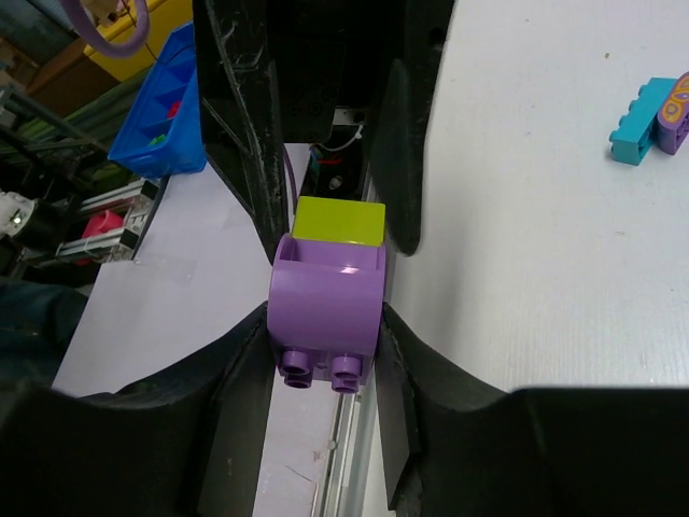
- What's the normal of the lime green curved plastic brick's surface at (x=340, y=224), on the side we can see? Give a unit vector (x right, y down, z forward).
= (0.06, -0.56, -0.83)
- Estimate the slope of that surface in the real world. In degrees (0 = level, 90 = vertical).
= 35 degrees
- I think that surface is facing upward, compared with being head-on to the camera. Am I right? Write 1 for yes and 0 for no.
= 1
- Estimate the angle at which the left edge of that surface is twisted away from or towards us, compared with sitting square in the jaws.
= 3 degrees towards us
